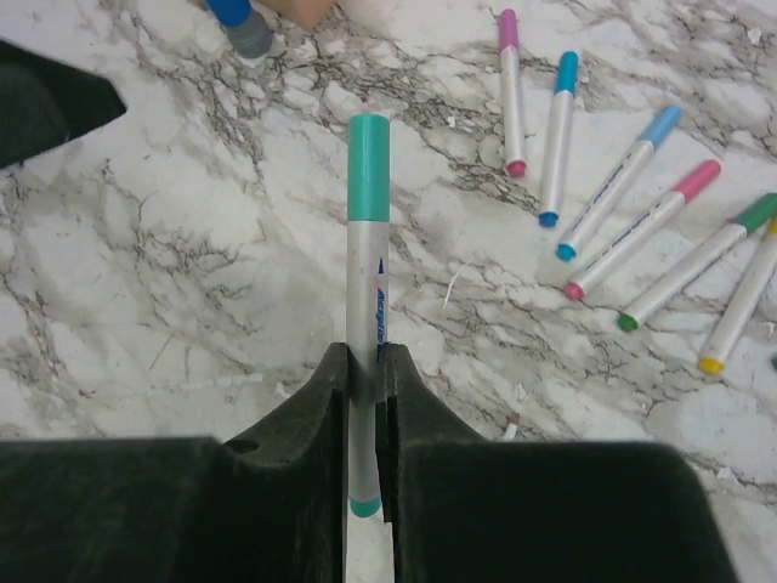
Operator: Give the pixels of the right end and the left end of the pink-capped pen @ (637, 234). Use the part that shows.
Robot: (717, 163) and (567, 296)
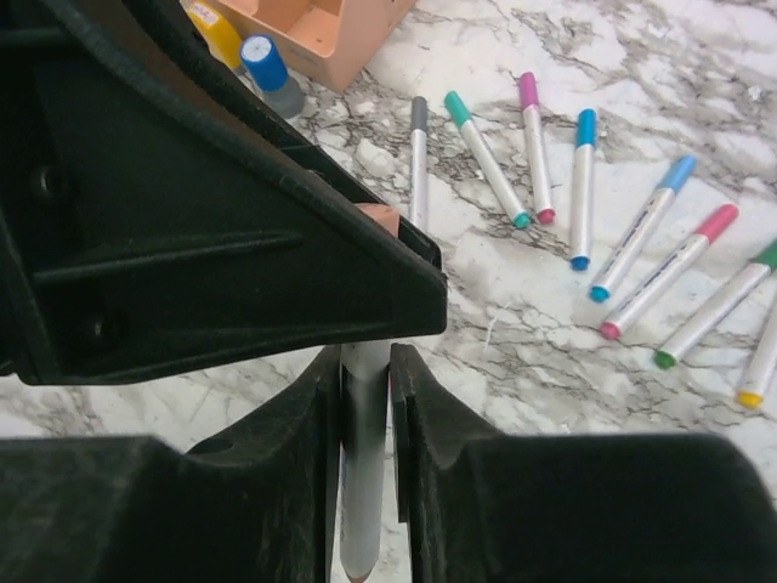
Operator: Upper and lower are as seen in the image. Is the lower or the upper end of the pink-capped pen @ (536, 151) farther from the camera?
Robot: upper
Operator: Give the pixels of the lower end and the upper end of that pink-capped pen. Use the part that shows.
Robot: (546, 224) and (525, 73)
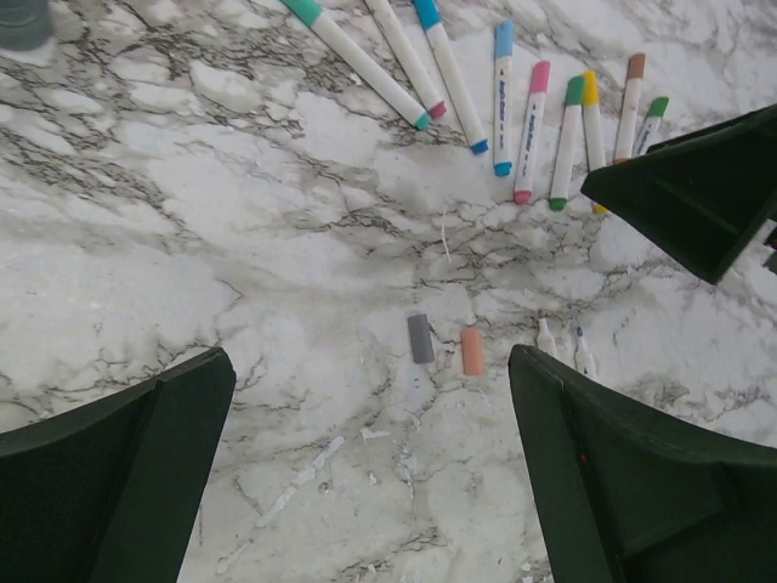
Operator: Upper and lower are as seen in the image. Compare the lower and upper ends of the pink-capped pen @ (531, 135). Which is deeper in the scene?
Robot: upper
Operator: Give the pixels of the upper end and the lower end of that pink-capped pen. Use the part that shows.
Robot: (543, 61) and (519, 203)
